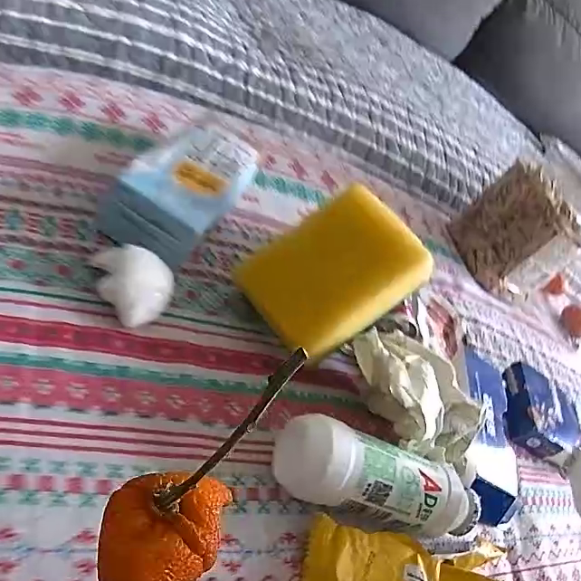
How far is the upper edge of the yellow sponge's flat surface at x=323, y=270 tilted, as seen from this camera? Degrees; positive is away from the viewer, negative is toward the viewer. 27
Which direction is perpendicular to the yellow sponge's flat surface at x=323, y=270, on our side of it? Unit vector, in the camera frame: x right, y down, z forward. [-0.19, -0.41, -0.89]
